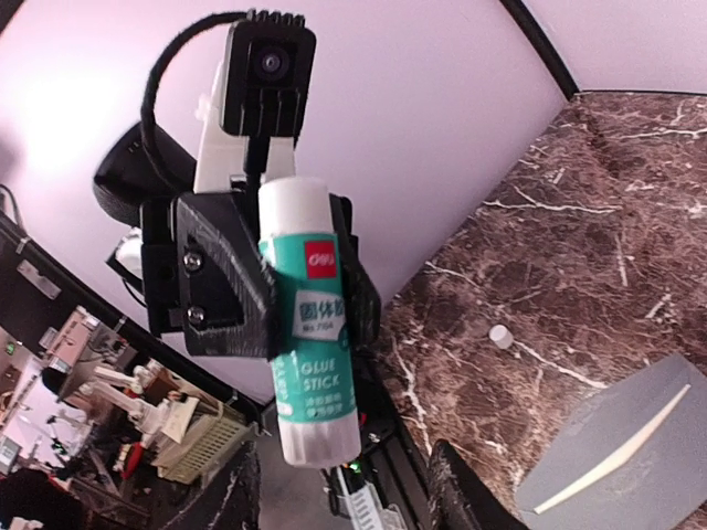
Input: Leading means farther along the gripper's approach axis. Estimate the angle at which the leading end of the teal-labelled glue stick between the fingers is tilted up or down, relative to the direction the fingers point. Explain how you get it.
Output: Ends: upper column 300, row 176; lower column 324, row 468
Axis, lower to upper (right, down, forward): x=-0.08, y=-0.99, z=0.07
Fingers: x=-0.02, y=-0.43, z=0.90
Result: 60 deg up.
